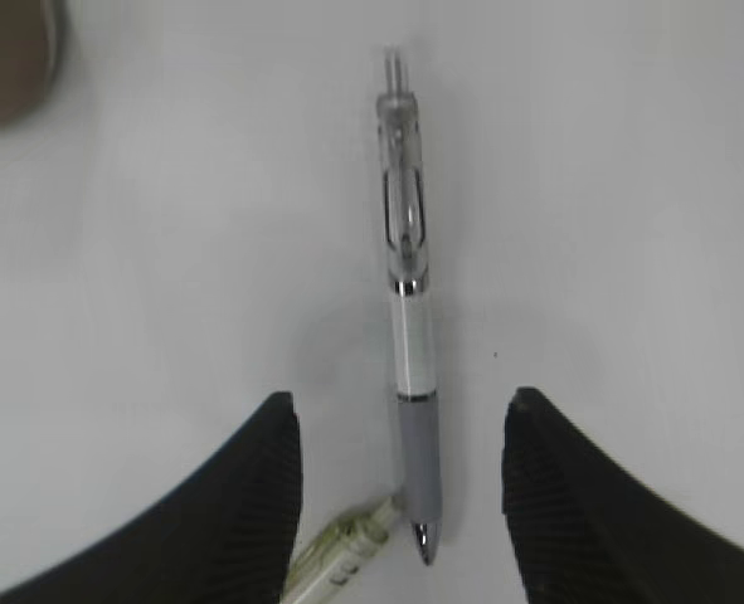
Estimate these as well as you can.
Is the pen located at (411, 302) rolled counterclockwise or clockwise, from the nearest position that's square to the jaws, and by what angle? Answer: CCW by 4 degrees
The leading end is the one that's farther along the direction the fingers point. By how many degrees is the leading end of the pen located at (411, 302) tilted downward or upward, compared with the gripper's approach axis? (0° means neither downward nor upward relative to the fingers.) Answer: up by 75 degrees
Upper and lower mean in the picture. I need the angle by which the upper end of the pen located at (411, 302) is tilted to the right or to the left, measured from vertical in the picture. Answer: left by 4 degrees
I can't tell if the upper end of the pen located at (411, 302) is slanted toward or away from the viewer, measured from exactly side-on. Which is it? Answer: toward
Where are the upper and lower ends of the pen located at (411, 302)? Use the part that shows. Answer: (395, 49) and (427, 564)
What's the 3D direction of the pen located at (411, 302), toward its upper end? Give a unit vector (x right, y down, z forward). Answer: x=-0.07, y=-0.98, z=-0.20
